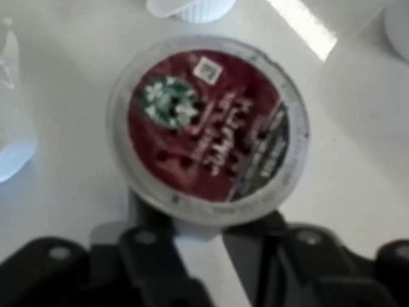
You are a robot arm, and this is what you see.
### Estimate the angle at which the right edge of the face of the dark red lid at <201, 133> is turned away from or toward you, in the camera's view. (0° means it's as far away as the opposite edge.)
7° away.

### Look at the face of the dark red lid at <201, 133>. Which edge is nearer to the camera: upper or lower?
Lower.

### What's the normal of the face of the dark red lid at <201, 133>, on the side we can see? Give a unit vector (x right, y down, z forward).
(0.13, -0.24, -0.96)

